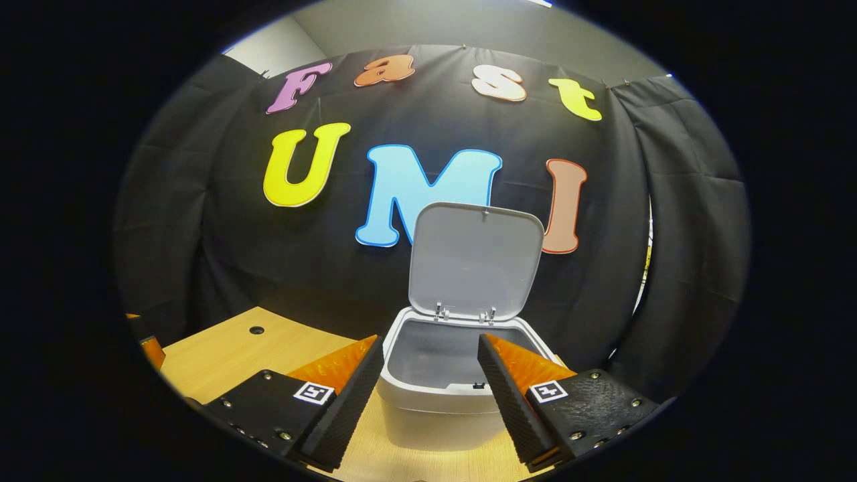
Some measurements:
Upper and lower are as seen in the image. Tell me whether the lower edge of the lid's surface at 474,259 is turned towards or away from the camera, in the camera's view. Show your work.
Normal (right, down, forward): [-0.10, 0.24, -0.96]
Result: Away

